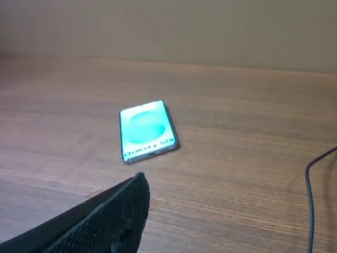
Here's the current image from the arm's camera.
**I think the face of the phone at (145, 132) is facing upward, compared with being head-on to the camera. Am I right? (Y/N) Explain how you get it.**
Normal (right, down, forward): (-0.26, -0.83, -0.50)
Result: Y

